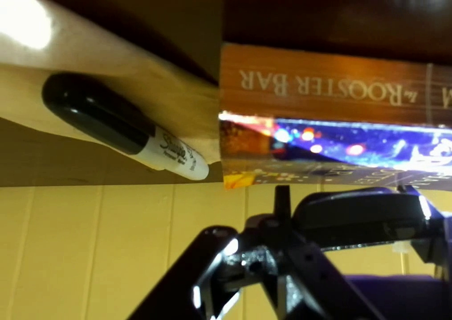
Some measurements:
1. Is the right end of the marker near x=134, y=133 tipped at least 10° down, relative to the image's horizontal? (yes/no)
yes
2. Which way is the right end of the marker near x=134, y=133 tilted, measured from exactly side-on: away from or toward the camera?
away from the camera
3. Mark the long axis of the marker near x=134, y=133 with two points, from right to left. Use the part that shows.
x=206, y=177 and x=46, y=79
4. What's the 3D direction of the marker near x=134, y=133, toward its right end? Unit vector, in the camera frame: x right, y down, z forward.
(0.32, 0.28, 0.90)
